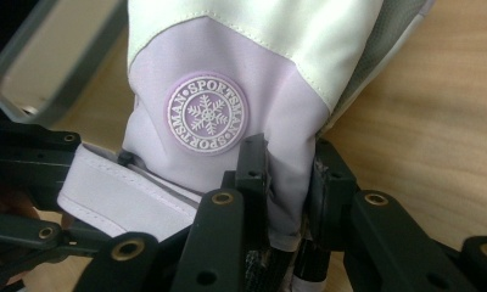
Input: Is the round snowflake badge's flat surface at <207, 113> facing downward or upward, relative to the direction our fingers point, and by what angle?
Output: Up by 6 deg.
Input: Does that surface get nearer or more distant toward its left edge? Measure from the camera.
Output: More distant.
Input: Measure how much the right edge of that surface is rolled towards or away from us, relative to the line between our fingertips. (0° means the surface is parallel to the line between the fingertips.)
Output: Towards by 2 deg.
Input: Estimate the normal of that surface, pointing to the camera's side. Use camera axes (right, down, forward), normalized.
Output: x=-0.09, y=0.21, z=-0.97
